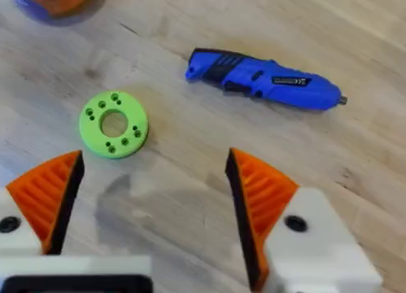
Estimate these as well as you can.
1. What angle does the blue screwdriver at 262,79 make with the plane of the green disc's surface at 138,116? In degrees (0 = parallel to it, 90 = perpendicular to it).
4 deg
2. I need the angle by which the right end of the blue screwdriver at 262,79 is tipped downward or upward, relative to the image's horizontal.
Downward by 14 deg
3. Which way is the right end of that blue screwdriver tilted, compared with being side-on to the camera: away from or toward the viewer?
Away from the viewer
